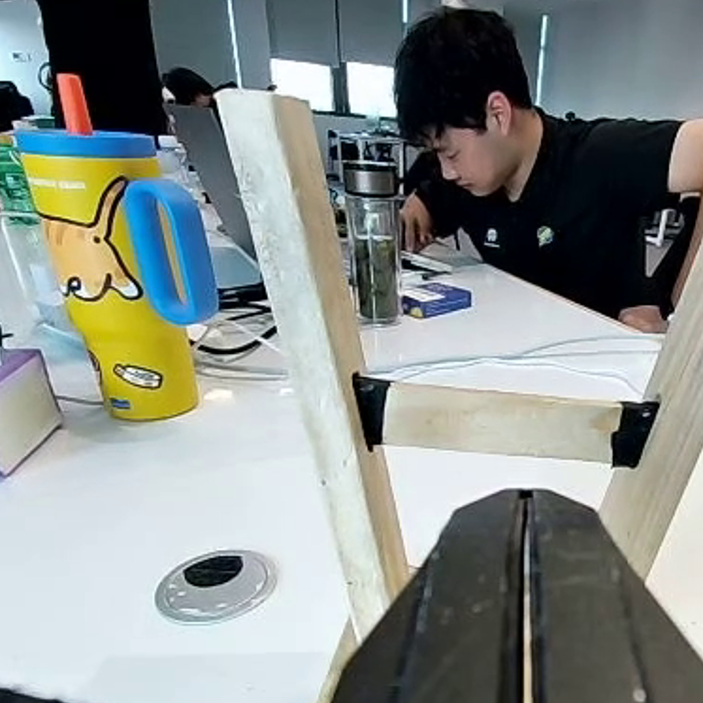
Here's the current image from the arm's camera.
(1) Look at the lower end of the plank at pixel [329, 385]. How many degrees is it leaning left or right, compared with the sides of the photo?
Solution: 13 degrees right.
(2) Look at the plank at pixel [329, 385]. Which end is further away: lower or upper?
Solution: The lower end.
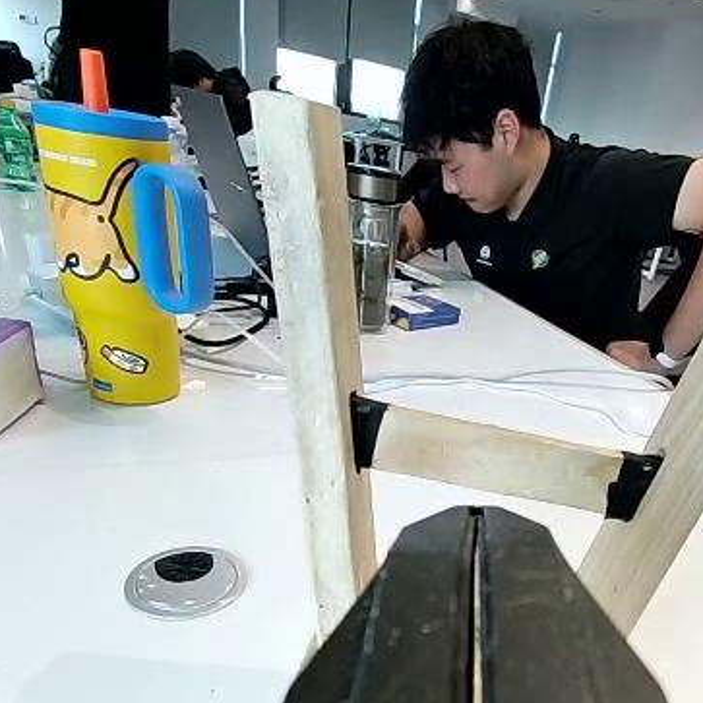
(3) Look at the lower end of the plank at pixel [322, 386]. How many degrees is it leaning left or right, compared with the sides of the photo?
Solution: 6 degrees right.
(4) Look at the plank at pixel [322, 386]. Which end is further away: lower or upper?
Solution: The lower end.
